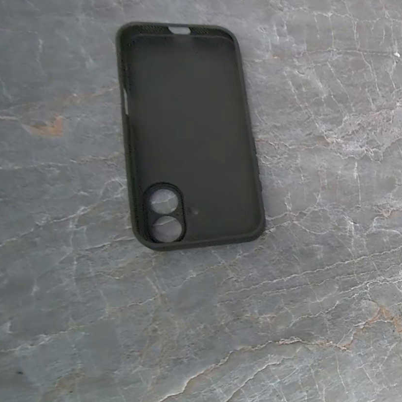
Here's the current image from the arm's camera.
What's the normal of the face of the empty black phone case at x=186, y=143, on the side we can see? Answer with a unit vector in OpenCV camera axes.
[-0.29, -0.38, -0.88]

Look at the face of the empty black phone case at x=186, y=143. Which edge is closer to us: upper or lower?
the lower edge

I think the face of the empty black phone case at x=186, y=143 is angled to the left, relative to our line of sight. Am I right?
yes

